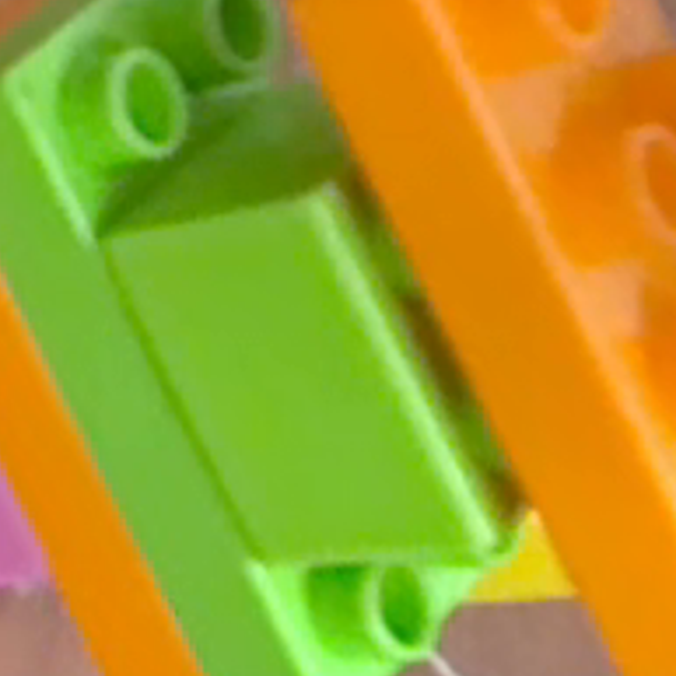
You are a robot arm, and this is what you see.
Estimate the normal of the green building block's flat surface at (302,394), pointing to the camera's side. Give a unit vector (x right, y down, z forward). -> (-0.39, 0.47, -0.79)
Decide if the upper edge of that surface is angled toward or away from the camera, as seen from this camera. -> toward
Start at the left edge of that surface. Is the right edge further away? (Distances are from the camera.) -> no
